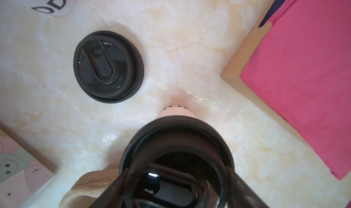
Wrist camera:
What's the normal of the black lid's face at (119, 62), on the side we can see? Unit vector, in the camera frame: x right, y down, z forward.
[0.01, 0.17, -0.99]
